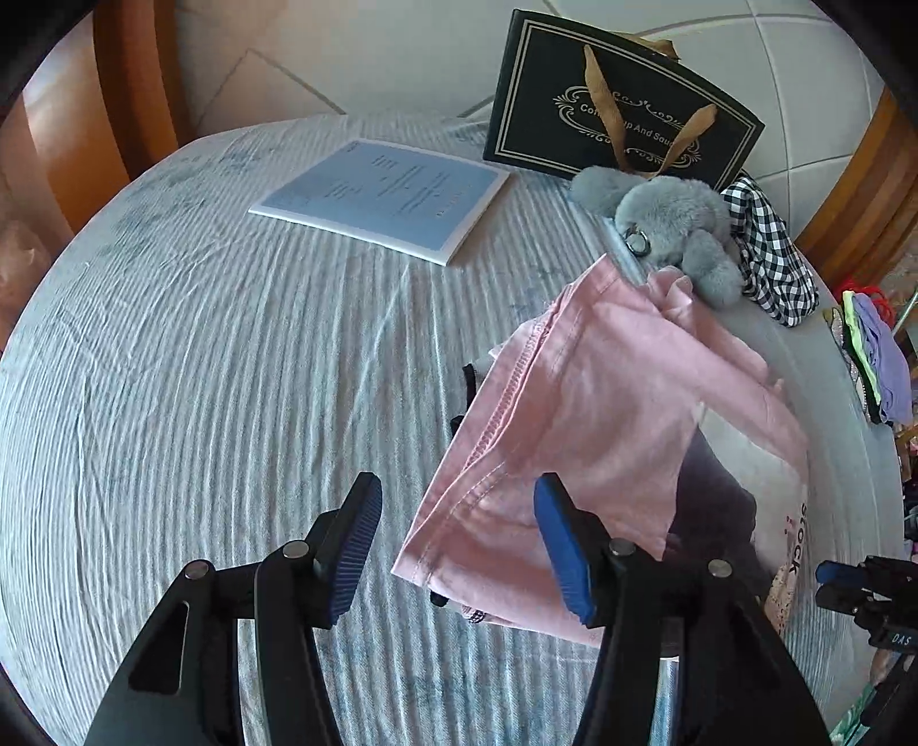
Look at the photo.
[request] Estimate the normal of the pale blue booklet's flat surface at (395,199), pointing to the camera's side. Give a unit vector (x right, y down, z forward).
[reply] [0.13, -0.50, -0.86]
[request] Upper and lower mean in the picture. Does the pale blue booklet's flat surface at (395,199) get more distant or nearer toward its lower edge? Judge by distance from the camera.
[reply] nearer
